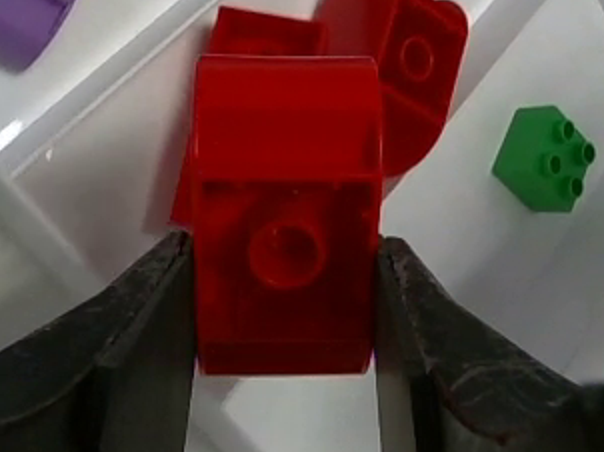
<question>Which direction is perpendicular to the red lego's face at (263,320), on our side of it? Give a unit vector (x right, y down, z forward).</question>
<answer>x=0.02, y=0.37, z=-0.93</answer>
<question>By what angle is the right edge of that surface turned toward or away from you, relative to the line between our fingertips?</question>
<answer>3° away from me</answer>
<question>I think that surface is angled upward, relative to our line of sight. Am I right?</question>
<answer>no</answer>
